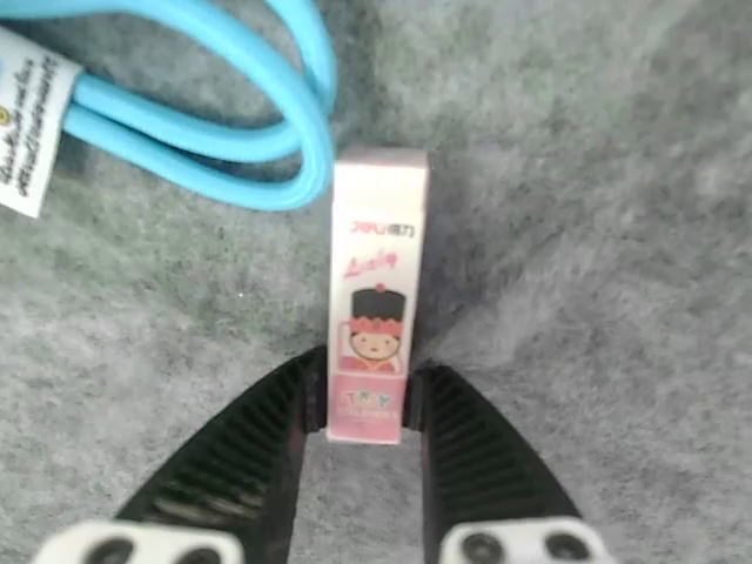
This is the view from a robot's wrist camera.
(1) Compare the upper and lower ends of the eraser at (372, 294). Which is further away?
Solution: lower
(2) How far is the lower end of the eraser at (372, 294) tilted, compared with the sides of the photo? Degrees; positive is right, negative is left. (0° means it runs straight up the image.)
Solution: -4
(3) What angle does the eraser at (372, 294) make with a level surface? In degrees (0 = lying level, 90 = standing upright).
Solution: 6 degrees
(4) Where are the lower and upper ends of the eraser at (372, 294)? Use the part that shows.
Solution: (363, 442) and (381, 147)
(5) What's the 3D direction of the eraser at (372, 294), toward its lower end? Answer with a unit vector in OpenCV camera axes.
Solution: (-0.06, 0.84, 0.54)
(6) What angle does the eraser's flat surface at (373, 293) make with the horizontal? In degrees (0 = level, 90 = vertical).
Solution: 8 degrees
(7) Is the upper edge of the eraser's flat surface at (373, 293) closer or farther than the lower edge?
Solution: closer
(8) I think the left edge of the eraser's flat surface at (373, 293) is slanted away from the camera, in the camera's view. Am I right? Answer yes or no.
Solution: yes
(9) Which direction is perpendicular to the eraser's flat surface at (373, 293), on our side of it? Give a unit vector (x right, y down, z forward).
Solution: (-0.17, 0.52, -0.84)
